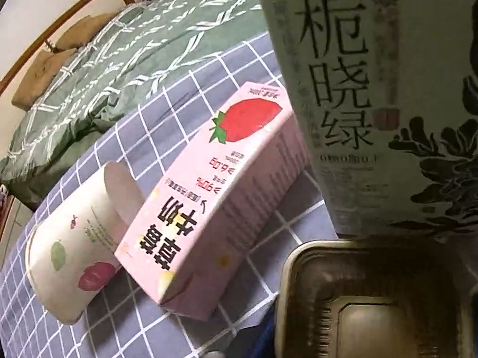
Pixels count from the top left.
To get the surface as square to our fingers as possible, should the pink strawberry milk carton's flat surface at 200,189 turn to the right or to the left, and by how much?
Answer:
turn it right by 3°
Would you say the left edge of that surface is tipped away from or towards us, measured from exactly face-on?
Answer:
away
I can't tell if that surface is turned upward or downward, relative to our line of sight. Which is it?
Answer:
up
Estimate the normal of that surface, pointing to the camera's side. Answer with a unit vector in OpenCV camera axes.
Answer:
x=-0.41, y=-0.56, z=-0.72
